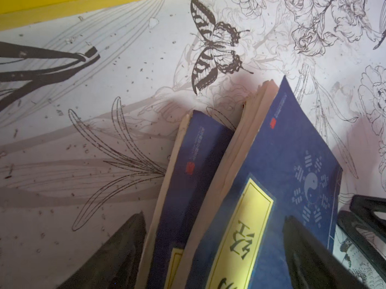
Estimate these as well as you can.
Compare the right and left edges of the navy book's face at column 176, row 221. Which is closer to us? the left edge
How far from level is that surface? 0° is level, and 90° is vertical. 13°
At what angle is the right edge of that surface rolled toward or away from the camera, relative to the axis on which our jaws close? away from the camera by 28°
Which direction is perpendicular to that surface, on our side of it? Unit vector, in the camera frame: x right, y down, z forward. x=0.38, y=-0.25, z=-0.89
